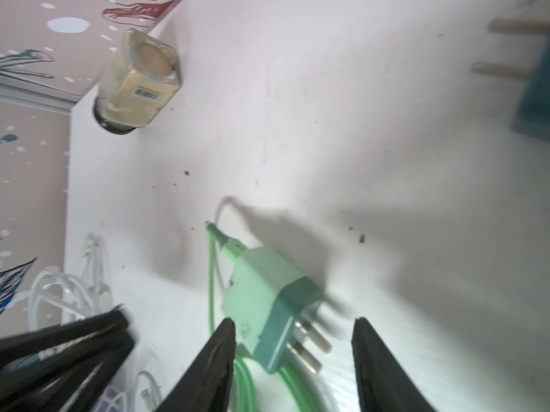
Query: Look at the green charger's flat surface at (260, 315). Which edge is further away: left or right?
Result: left
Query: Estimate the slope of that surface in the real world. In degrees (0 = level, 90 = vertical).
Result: 1 degree
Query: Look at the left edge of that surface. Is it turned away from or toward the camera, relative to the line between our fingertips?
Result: away
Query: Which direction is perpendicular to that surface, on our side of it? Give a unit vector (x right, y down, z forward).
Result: (-0.67, -0.01, -0.74)
